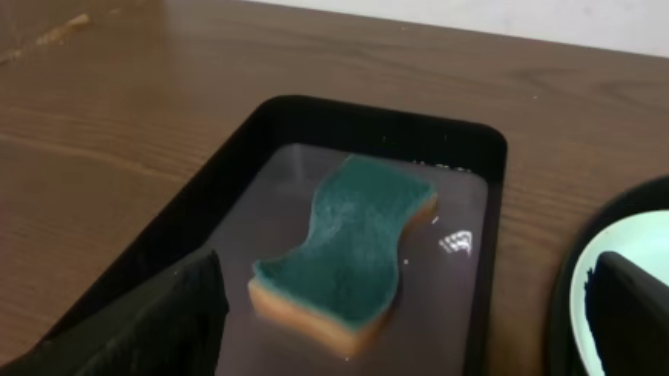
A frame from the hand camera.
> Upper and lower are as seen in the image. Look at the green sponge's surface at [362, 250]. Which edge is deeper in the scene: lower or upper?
the upper edge
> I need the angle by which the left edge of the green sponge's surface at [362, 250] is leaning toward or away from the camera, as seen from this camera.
9° toward the camera
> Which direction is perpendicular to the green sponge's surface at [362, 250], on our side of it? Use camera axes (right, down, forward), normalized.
[0.09, -0.71, -0.70]
